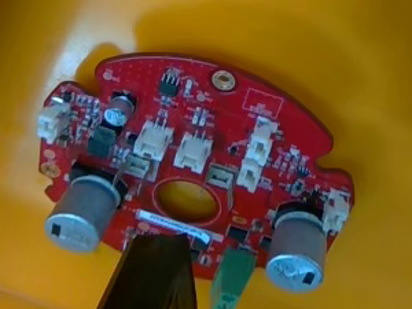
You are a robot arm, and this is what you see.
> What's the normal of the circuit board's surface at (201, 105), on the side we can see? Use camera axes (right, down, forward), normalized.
(-0.25, 0.70, -0.67)
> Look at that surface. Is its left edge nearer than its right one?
no
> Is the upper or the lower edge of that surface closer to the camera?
upper
